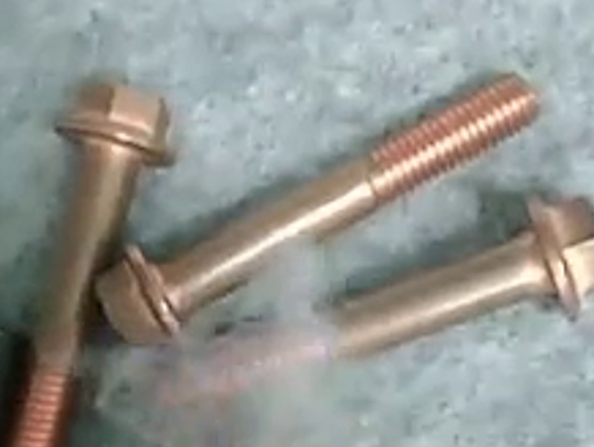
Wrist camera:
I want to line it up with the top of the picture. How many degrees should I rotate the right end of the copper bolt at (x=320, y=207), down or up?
Turn it down by 29 degrees

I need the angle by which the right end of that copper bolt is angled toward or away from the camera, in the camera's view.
Away by 2 degrees

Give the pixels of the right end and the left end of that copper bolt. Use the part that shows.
(x=534, y=90) and (x=109, y=322)

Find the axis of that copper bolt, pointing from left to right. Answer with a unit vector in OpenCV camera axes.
(0.88, -0.48, 0.01)

